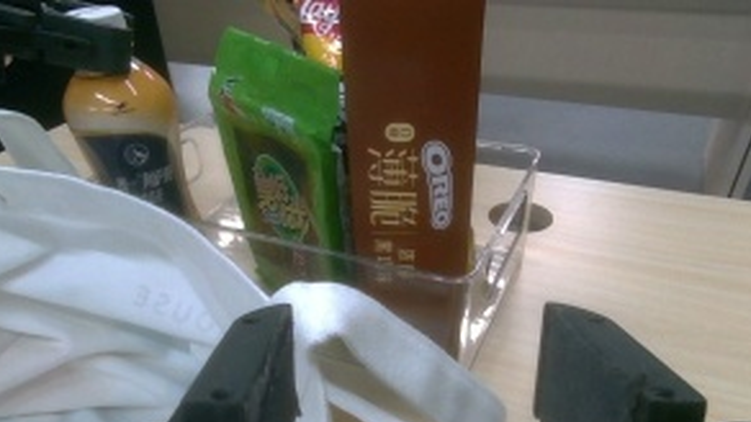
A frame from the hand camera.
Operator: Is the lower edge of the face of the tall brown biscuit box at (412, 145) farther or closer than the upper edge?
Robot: Farther
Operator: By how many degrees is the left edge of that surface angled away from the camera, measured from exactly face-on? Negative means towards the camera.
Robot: 5
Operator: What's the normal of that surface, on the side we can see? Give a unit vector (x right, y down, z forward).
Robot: [-0.14, 0.47, -0.87]
